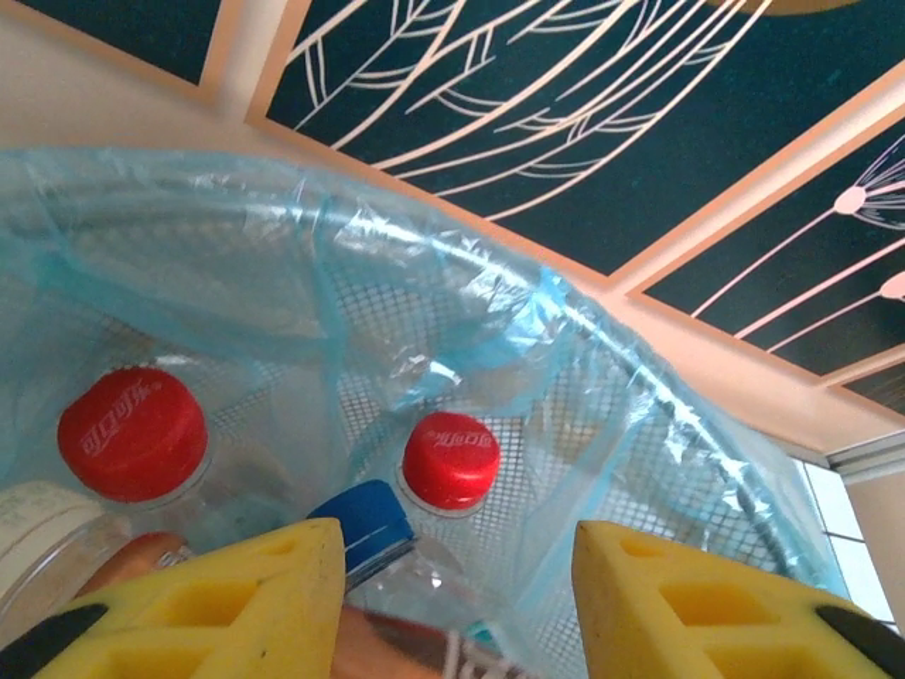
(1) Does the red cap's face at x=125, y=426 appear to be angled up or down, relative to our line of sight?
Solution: Up
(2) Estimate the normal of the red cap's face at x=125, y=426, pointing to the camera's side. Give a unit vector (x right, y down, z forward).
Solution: x=0.35, y=-0.46, z=-0.82
